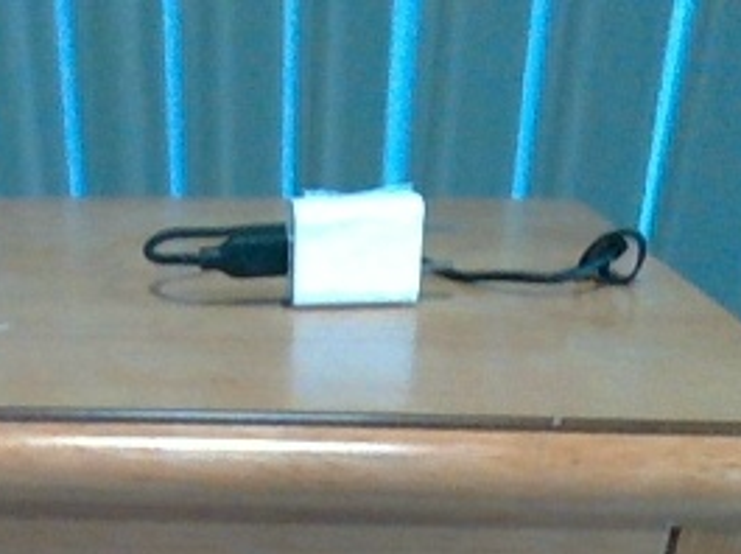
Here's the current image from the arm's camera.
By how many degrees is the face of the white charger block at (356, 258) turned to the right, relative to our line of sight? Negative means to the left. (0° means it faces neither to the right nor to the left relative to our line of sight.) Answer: 15
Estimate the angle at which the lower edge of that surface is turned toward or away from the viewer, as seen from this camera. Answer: 2 deg away
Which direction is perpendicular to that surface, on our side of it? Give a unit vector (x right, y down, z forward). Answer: [0.27, 0.06, -0.96]
